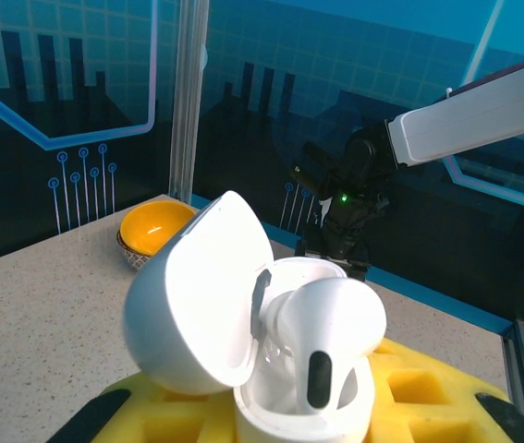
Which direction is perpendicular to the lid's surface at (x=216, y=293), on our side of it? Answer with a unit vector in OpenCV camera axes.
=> [0.82, -0.45, -0.35]
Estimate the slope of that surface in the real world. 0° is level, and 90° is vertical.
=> 47°.
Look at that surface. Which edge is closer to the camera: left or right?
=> The left edge.
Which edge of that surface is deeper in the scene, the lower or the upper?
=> The upper edge.
